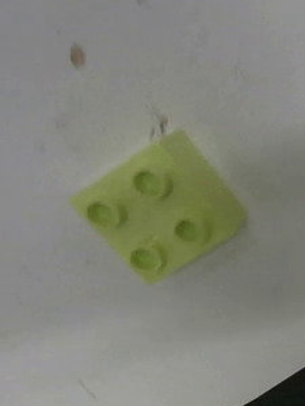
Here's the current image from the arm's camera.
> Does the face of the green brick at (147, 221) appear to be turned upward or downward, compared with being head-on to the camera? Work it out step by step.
Normal (right, down, forward): [-0.39, 0.33, -0.86]
Result: Downward.
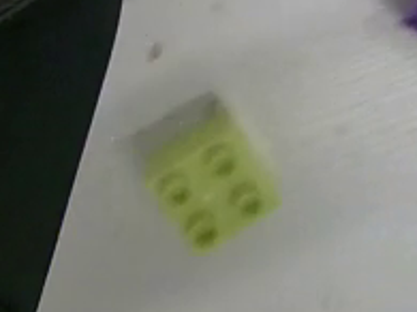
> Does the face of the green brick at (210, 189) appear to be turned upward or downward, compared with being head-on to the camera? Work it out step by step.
Normal (right, down, forward): [0.03, 0.42, -0.91]
Result: Downward.
